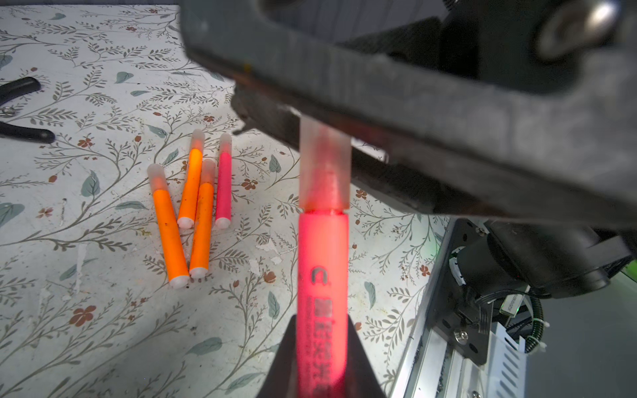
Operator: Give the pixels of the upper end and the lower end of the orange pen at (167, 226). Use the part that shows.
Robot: (154, 163) and (180, 287)
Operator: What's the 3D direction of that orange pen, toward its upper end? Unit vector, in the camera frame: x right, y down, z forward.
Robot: [-0.47, -0.78, 0.42]
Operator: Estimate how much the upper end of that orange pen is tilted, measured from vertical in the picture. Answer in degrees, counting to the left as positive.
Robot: 12
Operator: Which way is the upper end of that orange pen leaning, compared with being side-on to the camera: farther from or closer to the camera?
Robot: Farther from the camera.
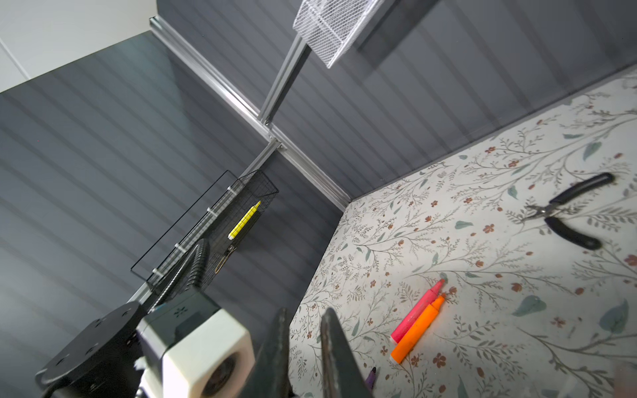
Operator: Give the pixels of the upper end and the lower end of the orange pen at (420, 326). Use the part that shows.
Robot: (445, 294) and (394, 359)
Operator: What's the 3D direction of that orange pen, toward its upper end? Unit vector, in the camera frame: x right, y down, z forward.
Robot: [0.66, -0.75, 0.06]
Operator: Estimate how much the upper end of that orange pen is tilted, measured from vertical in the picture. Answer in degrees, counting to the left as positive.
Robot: -38
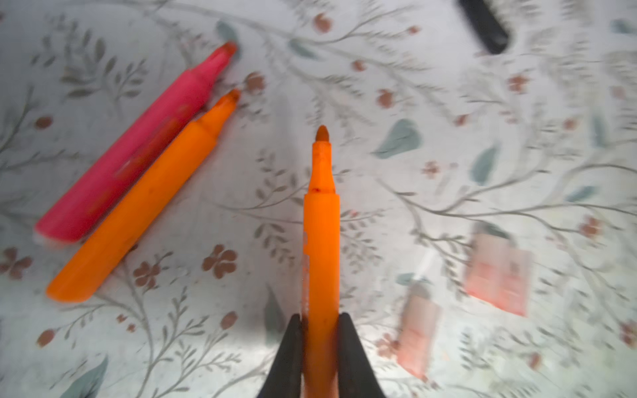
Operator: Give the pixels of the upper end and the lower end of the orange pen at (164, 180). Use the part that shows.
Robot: (238, 90) and (63, 302)
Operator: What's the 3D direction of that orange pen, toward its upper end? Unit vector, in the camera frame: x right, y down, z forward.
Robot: [0.60, -0.79, 0.13]
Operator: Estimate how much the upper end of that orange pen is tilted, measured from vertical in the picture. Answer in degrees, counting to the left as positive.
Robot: -39
